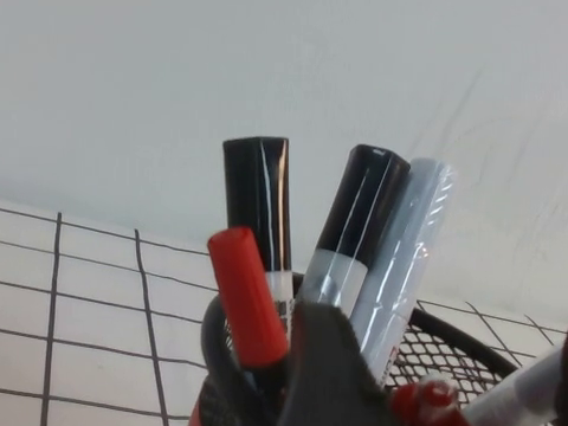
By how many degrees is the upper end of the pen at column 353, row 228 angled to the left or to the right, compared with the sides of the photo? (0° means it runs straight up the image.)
22 degrees to the right
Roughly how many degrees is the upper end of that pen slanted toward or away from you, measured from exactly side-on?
10 degrees away from me
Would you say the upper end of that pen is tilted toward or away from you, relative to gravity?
Away from me
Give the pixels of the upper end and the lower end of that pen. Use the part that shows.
column 385, row 149 and column 321, row 306
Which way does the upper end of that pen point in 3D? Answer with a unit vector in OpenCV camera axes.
(0.38, -0.91, 0.16)
